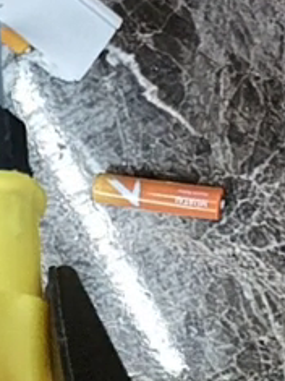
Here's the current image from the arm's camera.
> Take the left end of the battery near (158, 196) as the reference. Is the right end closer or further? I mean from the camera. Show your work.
Ends: right (223, 206); left (93, 185)
Axis, left to right (right, down, forward): x=0.96, y=0.18, z=-0.21
Result: Closer
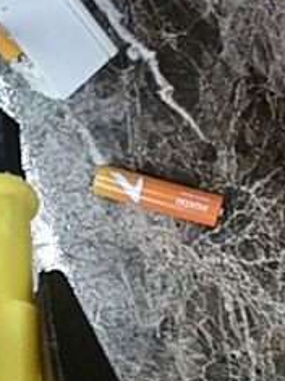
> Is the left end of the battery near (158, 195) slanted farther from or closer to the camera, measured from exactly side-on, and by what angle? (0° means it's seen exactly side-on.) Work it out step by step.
Ends: left (95, 177); right (221, 212)
Axis, right to left (right, down, forward): x=-0.95, y=-0.28, z=0.14
Result: Farther from the camera by 7 deg
